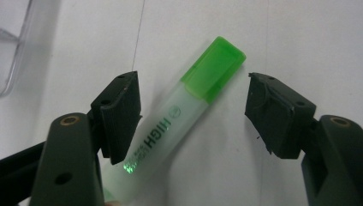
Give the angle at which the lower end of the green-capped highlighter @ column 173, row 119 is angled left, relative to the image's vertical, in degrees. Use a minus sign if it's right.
39
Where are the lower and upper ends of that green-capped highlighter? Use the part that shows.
column 107, row 201 and column 233, row 45
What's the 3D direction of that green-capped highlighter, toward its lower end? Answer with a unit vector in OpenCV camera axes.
(-0.63, 0.77, -0.11)
